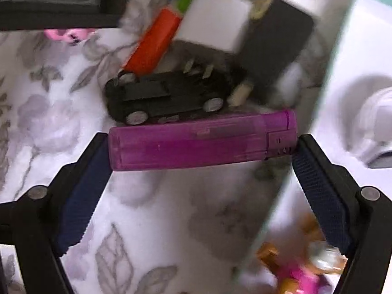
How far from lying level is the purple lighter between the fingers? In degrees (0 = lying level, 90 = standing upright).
5°
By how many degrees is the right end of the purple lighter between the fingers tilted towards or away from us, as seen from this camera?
0°
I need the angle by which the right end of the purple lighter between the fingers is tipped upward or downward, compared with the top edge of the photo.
up by 6°
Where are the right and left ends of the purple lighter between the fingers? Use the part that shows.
297,130 and 109,150
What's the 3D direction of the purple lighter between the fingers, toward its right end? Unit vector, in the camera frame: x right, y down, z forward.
x=0.99, y=-0.10, z=-0.03
